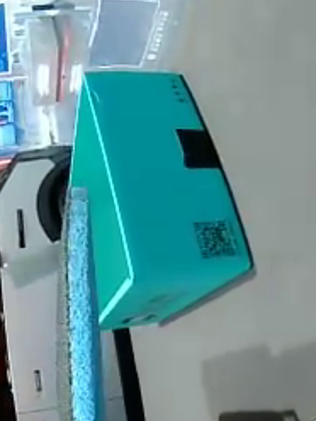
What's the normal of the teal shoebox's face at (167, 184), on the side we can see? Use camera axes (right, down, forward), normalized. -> x=0.29, y=-0.46, z=-0.84
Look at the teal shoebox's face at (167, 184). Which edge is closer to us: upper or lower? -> lower
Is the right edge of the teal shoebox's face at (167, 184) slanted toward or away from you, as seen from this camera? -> away
